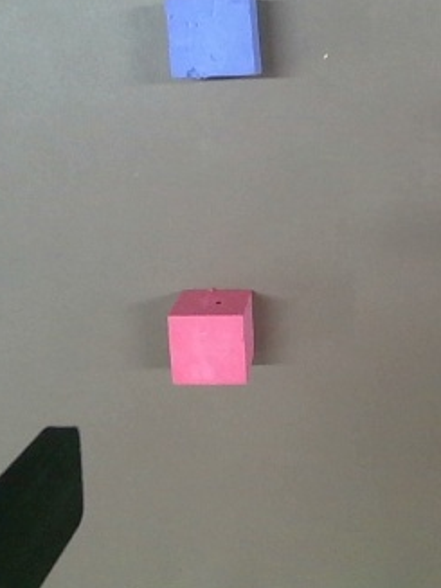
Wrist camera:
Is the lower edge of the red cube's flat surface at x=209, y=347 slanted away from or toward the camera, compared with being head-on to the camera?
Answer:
Away.
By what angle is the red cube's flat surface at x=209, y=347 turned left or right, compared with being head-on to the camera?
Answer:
Left by 11°.
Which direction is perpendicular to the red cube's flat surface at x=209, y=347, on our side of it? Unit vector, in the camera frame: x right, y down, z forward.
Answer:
[-0.17, 0.32, -0.93]
